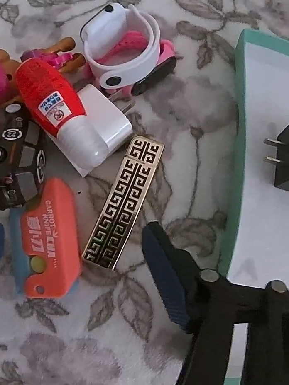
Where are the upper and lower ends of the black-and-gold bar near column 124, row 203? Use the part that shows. column 149, row 138 and column 95, row 266
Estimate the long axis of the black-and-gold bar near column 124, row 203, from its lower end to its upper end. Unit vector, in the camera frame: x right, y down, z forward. [0.36, -0.92, 0.16]
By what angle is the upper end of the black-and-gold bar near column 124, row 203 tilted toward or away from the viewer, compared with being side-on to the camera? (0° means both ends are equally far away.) 6 degrees away from the viewer
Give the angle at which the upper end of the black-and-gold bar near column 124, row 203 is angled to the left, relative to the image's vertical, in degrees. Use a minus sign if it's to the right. -23
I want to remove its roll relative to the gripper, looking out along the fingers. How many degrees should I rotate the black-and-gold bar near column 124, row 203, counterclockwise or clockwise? turn it 27 degrees counterclockwise
